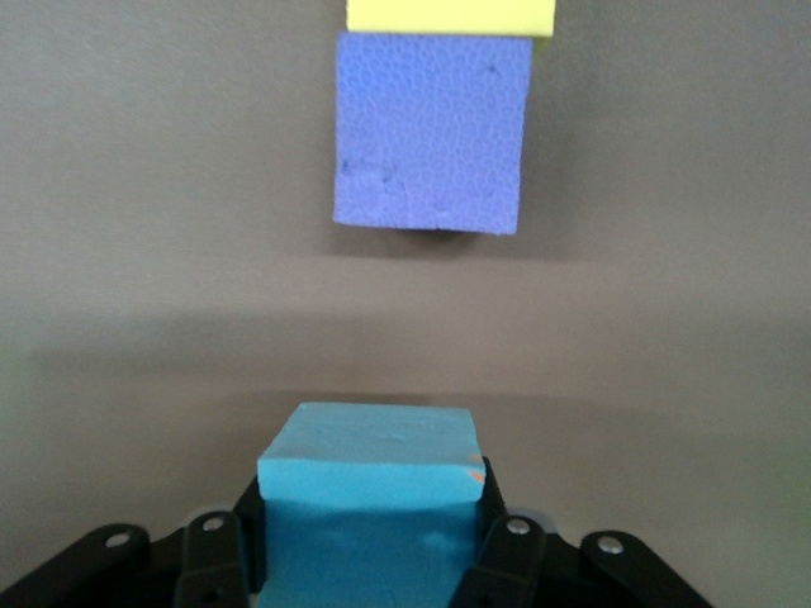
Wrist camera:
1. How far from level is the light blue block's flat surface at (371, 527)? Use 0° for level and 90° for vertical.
7°
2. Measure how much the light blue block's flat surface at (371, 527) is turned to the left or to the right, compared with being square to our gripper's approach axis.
0°
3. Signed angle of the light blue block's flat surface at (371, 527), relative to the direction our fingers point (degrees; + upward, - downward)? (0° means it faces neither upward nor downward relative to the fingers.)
-3
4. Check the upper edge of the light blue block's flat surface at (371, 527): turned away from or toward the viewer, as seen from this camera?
toward the viewer
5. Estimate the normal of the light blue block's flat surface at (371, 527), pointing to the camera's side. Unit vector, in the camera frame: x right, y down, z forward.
x=0.00, y=0.13, z=-0.99
